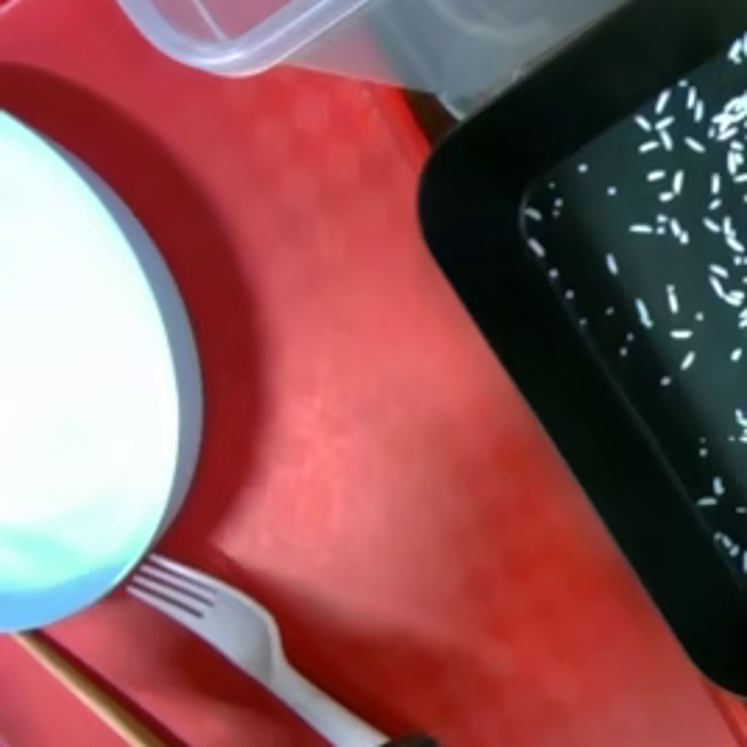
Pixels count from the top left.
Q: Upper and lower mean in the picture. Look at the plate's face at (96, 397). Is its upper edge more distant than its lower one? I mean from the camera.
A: No
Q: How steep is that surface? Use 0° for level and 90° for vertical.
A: 1 degree
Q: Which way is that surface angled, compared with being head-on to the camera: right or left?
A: Left
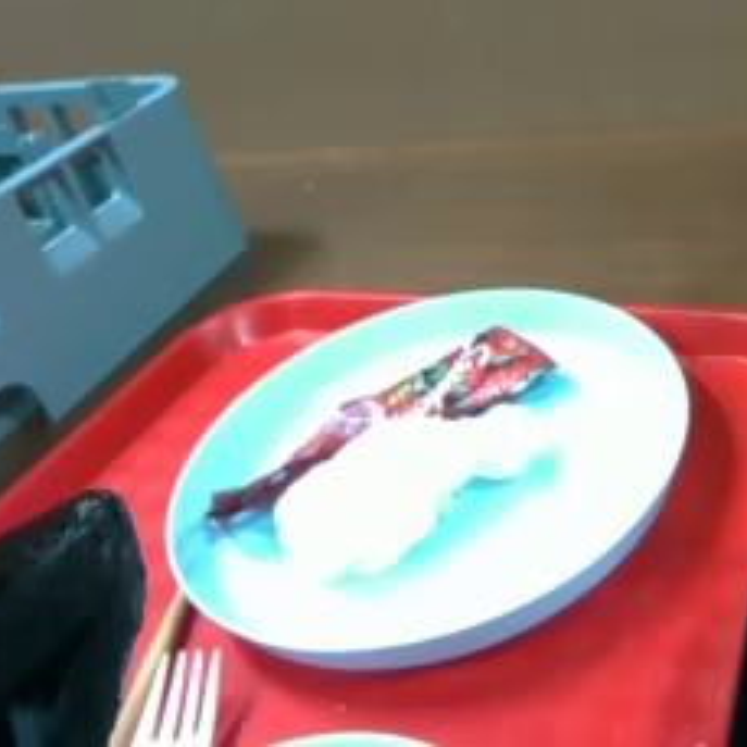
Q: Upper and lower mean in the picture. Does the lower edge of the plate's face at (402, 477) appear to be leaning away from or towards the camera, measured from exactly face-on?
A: Towards the camera
